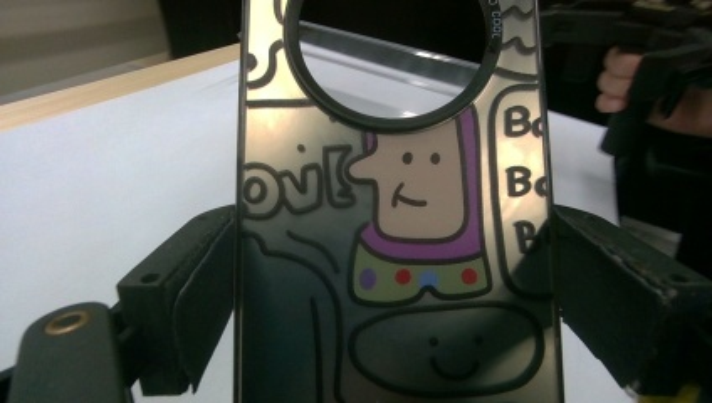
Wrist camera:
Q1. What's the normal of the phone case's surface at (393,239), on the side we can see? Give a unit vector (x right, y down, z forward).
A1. [0.01, -0.08, -1.00]

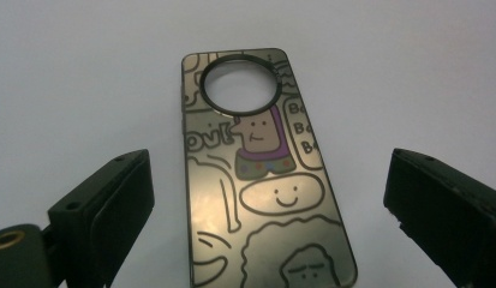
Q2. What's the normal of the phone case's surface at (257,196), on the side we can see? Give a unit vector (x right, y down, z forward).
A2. [0.05, -0.50, -0.86]

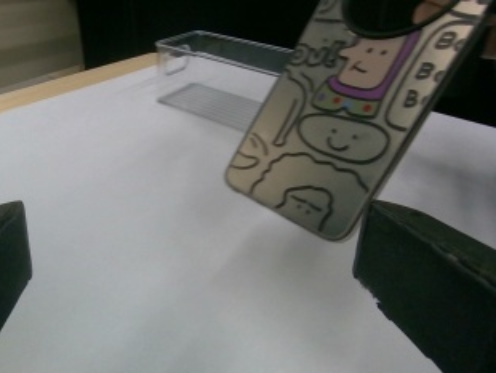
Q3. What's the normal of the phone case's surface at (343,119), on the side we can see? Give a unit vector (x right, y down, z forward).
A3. [-0.42, -0.25, -0.87]

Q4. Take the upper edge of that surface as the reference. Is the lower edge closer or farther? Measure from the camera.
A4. Closer

